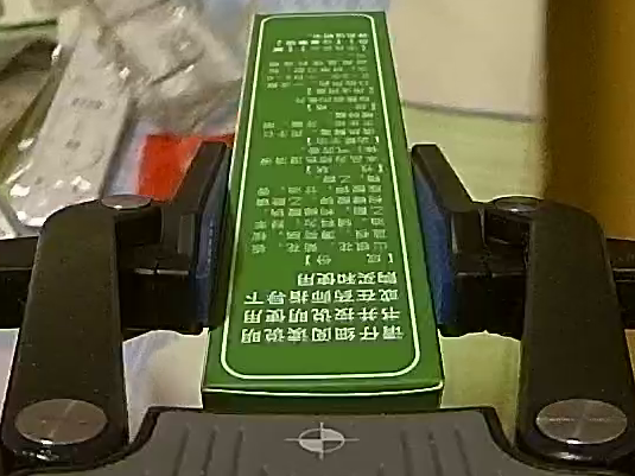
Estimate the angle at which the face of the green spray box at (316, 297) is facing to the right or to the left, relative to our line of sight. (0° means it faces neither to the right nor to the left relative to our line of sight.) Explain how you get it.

Normal (right, down, forward): x=-0.05, y=-0.71, z=-0.70
Result: 4 deg left

